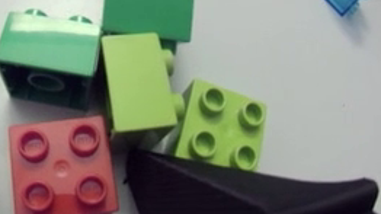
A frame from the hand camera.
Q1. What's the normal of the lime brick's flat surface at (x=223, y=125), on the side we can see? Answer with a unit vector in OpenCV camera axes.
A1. [0.31, -0.30, -0.90]

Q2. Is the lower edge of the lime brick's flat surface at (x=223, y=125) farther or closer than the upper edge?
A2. Closer.

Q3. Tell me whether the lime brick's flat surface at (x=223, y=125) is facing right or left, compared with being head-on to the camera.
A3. Right.

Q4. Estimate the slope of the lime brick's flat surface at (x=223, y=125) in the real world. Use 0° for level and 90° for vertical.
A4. 3 deg.

